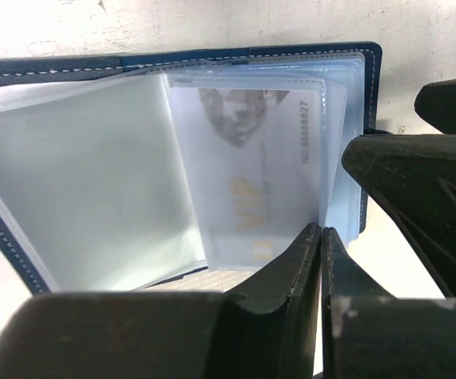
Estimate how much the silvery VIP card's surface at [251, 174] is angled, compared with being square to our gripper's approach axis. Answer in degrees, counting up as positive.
21
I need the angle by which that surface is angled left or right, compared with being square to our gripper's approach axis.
0 deg
